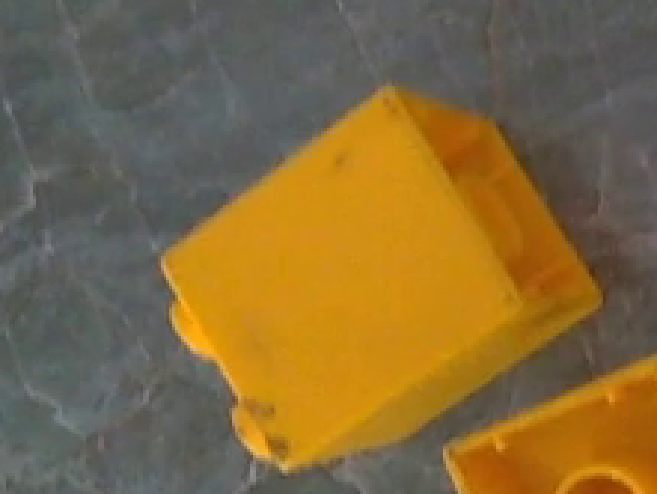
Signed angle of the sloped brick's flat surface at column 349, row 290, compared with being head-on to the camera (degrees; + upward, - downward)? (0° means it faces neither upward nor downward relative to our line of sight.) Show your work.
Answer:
Normal (right, down, forward): [-0.50, -0.03, -0.87]
Result: 0
